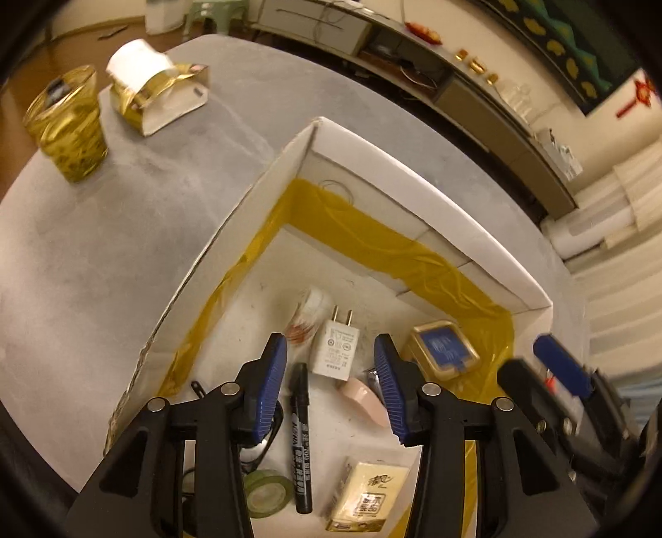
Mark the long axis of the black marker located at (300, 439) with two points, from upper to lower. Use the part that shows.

(298, 362) and (305, 514)

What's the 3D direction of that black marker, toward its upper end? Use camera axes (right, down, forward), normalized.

(-0.03, -0.94, 0.35)

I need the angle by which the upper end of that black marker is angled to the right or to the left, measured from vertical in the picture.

left by 3°

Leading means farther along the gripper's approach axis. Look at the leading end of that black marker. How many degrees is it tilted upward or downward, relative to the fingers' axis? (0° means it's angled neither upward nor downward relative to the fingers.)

up by 55°

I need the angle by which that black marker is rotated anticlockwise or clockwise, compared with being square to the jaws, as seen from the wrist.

anticlockwise by 2°

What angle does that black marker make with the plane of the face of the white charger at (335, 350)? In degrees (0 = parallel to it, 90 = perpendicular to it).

2°

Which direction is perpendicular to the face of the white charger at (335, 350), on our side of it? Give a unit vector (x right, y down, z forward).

(0.30, -0.31, -0.90)

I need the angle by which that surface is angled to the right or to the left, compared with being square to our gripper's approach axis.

right by 19°

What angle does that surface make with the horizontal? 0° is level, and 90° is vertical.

2°

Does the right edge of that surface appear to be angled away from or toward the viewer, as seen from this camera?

away

